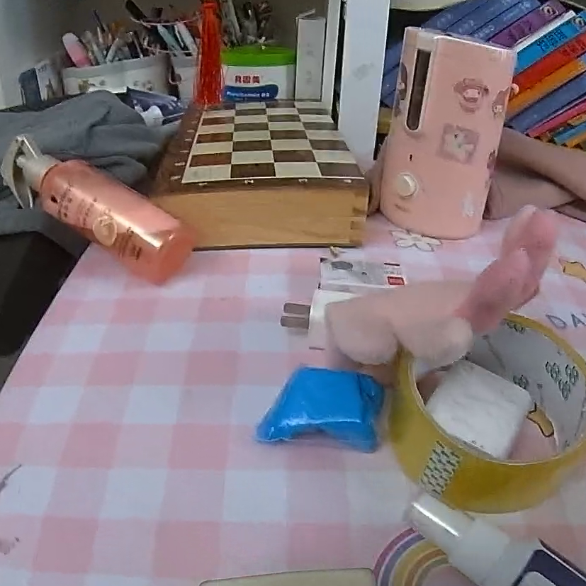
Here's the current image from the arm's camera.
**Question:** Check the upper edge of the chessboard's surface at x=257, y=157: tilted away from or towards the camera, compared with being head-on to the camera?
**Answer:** Away from the camera

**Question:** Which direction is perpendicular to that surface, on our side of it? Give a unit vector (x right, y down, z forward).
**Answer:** x=0.02, y=-0.83, z=-0.56

